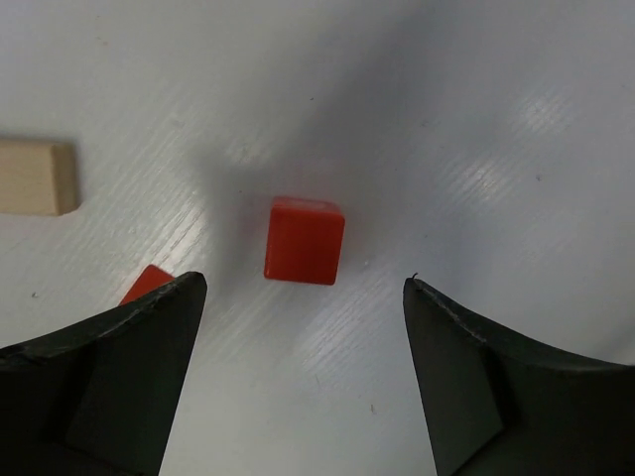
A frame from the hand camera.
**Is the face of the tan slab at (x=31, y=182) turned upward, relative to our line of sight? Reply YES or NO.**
NO

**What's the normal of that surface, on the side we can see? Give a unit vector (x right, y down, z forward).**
(0.09, 0.29, -0.95)

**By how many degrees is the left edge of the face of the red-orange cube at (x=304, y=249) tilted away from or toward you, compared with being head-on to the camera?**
3° toward me

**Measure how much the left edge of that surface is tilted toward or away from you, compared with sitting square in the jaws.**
5° toward me

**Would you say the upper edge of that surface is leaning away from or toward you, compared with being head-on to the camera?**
toward me

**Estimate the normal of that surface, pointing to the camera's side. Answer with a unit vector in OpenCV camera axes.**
(0.08, 0.28, -0.96)

